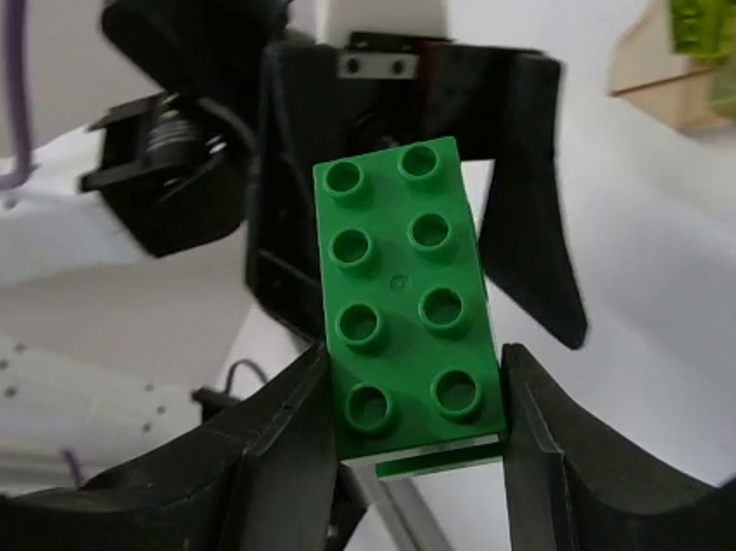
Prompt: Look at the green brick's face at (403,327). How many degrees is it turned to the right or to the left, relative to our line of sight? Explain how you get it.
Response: Normal (right, down, forward): [-0.23, -0.38, -0.90]
Result: 11° to the left

